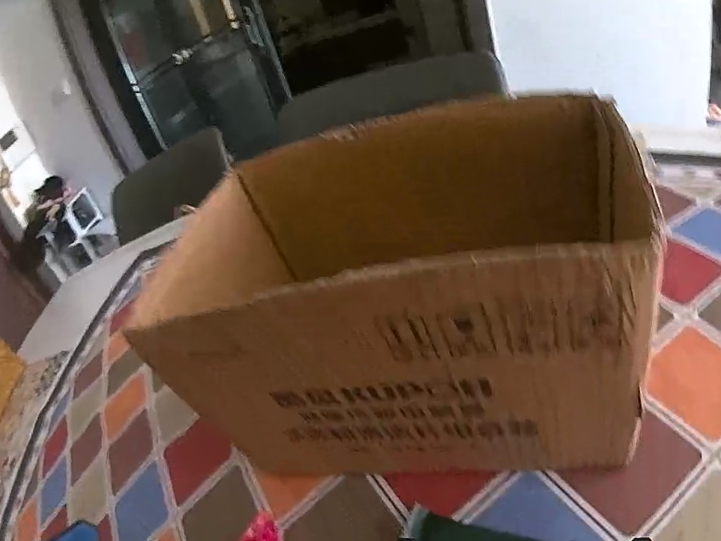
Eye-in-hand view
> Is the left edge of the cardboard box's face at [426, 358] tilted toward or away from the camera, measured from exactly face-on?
away from the camera
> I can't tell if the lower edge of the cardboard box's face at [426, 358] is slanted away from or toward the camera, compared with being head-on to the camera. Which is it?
away from the camera
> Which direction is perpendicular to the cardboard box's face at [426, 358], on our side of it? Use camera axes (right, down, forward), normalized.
x=-0.24, y=0.66, z=-0.71
